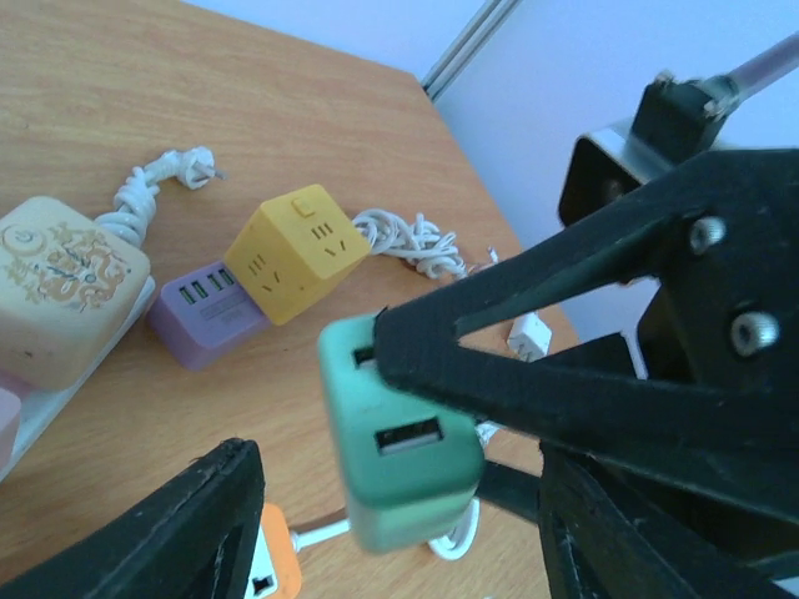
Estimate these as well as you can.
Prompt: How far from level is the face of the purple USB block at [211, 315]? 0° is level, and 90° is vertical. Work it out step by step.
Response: Normal (right, down, forward): x=0.58, y=-0.48, z=-0.66
Up: x=0.59, y=-0.50, z=-0.63
Result: 2°

